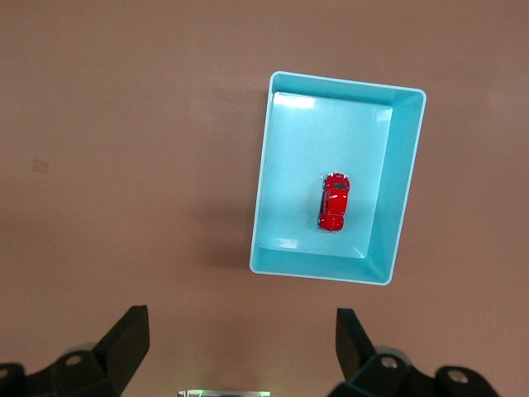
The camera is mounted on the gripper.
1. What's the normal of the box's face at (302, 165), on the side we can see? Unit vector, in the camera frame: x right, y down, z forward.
[0.00, 0.16, -0.99]
